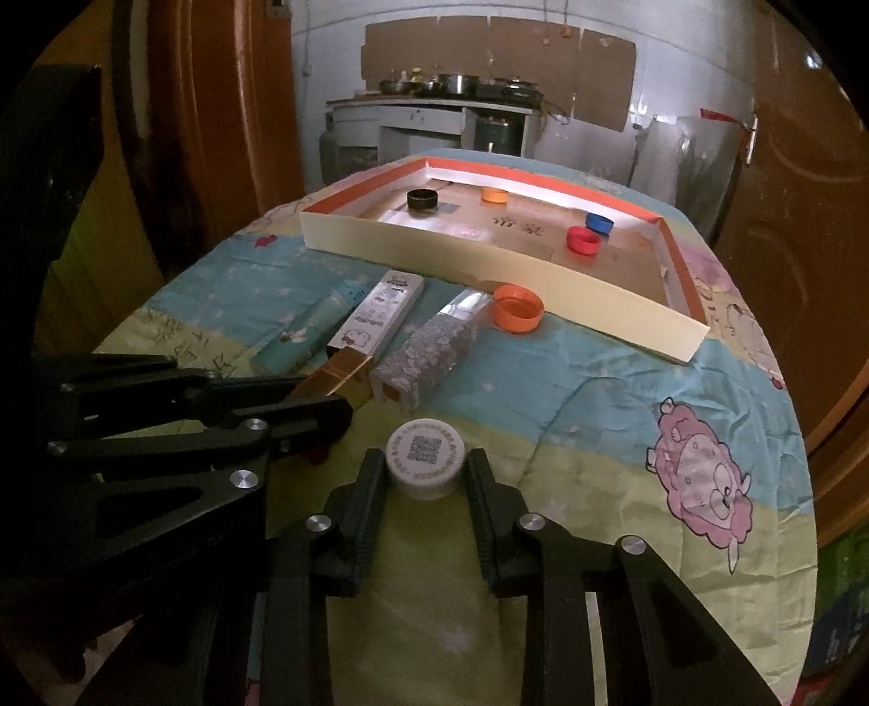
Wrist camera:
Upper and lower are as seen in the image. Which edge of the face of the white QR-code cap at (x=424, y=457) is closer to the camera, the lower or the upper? The lower edge.
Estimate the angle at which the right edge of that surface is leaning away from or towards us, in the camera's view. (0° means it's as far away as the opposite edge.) 3° towards us.
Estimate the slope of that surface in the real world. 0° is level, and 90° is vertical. 3°.
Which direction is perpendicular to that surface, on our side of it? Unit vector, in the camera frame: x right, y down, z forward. (-0.02, -0.71, -0.71)
